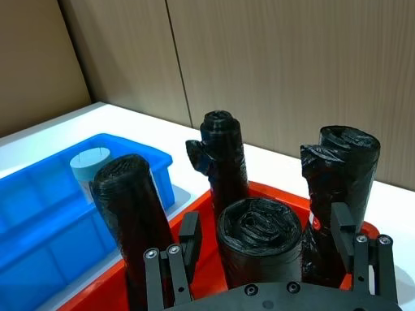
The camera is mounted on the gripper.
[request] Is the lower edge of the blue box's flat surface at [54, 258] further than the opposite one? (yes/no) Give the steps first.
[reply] Normal (right, down, forward): [0.74, 0.28, -0.61]
Result: Yes.
